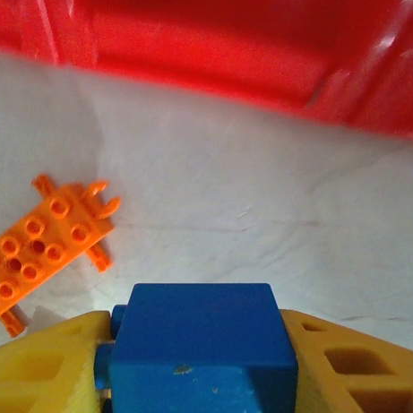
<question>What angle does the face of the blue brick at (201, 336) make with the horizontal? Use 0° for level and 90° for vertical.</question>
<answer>77 degrees</answer>
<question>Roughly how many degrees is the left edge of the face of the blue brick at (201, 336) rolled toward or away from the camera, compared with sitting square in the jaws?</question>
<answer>2 degrees toward the camera</answer>
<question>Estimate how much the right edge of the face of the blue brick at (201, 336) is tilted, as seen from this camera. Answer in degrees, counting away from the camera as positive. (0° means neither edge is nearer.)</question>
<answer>3</answer>
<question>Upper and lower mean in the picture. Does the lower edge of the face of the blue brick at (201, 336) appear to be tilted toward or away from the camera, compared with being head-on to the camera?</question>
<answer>toward the camera</answer>
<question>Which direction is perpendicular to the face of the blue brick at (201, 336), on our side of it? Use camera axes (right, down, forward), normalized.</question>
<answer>[0.04, -0.93, -0.36]</answer>
